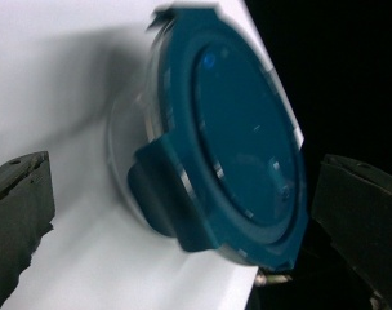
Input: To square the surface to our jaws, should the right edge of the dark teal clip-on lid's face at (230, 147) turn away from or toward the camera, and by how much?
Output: Turn it toward the camera by 43 degrees
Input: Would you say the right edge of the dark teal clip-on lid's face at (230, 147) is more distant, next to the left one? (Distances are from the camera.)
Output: Yes
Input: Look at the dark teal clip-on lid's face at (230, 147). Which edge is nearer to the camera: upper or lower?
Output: The lower edge
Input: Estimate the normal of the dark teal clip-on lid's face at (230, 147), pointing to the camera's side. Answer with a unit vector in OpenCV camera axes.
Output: (0.77, -0.22, -0.60)
